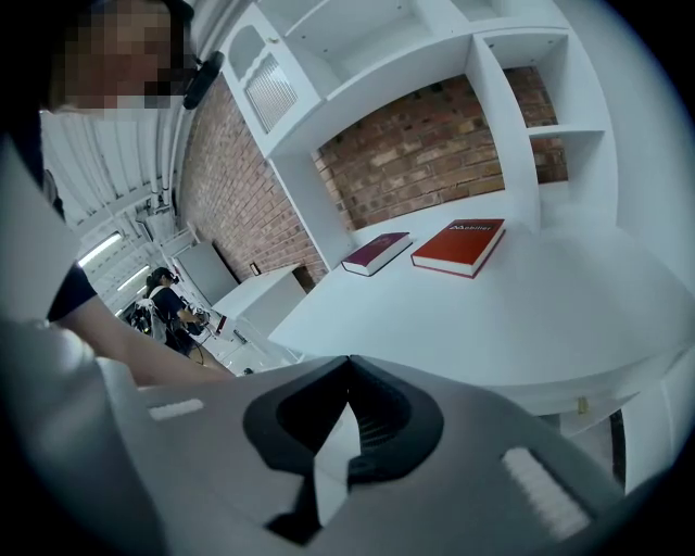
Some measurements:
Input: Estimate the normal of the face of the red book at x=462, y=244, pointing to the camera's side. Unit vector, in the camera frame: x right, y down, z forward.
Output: x=-0.44, y=-0.79, z=-0.43
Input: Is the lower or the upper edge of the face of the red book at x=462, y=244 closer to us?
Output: lower
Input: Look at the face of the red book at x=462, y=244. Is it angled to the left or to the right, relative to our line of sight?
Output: left
